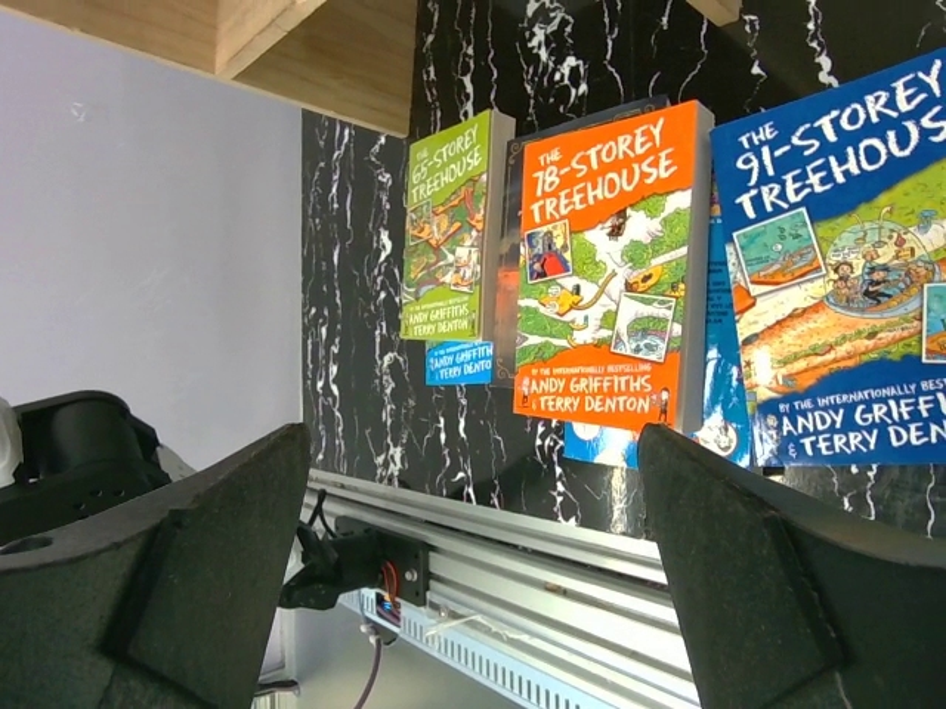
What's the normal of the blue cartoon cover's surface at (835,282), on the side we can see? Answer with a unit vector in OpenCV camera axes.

(-0.61, -0.02, -0.79)

